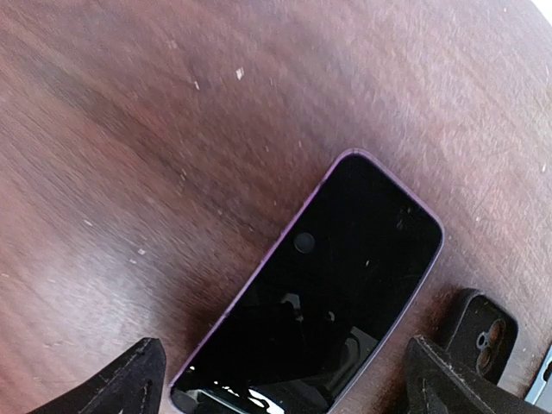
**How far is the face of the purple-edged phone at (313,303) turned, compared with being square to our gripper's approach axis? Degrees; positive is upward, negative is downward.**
29

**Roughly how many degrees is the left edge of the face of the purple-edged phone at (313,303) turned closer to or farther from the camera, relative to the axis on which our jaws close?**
12 deg closer to the camera

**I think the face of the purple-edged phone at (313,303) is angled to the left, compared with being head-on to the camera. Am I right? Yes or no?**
no

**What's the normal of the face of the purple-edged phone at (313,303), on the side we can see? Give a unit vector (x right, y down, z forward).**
(0.18, -0.08, -0.98)

